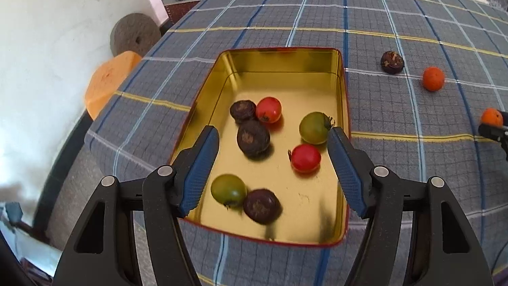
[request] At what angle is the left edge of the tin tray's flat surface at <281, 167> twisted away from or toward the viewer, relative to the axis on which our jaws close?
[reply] Away by 10°
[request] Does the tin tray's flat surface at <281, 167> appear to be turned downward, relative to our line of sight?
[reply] No
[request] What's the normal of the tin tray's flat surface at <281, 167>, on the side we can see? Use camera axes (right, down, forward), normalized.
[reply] (-0.22, -0.44, -0.87)
